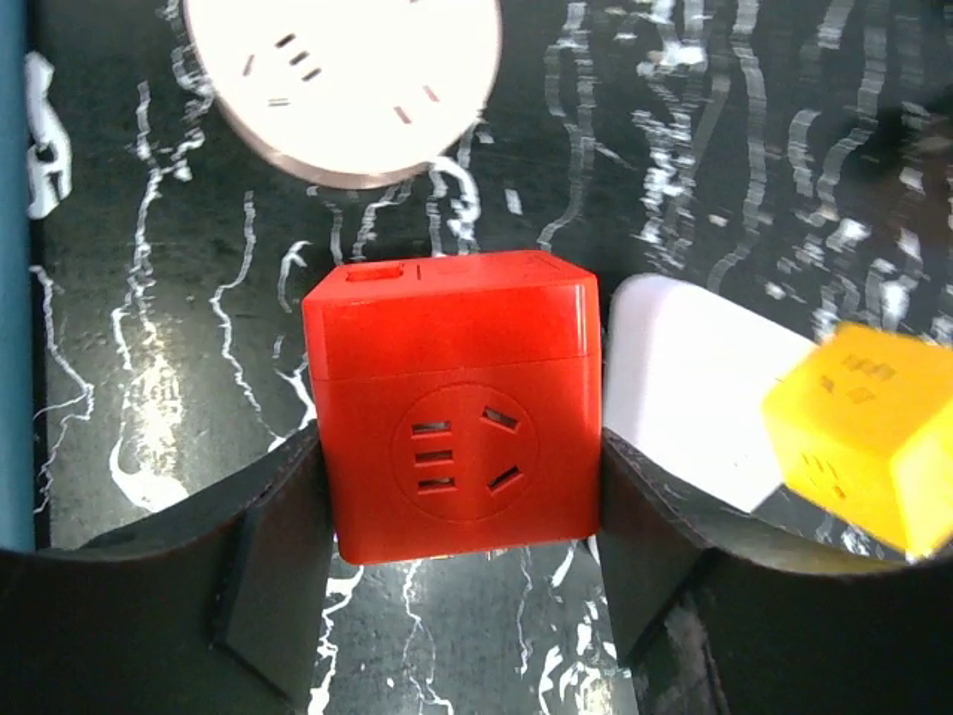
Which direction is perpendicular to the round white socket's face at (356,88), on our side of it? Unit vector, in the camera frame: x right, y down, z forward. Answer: (0.28, 0.11, -0.95)
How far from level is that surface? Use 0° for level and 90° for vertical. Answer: 0°
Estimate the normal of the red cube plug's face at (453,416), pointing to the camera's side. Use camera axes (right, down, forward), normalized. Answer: (0.10, 0.26, -0.96)
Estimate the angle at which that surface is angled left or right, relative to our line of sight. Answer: 4° right
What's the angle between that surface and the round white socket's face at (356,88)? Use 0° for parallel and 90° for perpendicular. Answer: 14°
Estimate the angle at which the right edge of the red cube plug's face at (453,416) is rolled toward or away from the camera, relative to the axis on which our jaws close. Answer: 6° away from the camera
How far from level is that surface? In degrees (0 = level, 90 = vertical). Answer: 14°
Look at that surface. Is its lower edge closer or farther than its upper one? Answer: Farther
